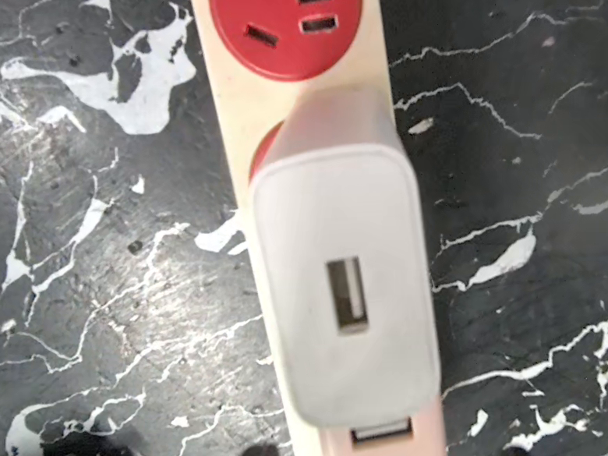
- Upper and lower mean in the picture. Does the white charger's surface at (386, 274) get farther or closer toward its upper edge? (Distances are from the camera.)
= closer
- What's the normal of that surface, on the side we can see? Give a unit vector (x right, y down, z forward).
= (-0.12, 0.38, -0.92)
